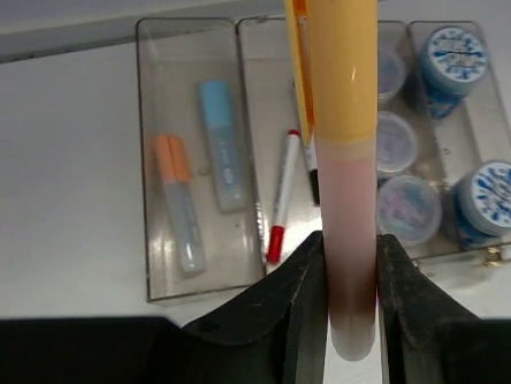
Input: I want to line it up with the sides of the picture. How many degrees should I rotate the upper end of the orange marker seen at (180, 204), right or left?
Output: Turn it right by 11°
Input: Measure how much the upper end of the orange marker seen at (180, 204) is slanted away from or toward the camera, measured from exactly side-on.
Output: Away from the camera by 6°
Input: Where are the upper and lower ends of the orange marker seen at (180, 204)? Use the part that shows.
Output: (167, 134) and (194, 273)
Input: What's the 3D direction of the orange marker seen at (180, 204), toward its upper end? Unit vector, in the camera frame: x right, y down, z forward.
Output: [-0.19, -0.98, 0.10]
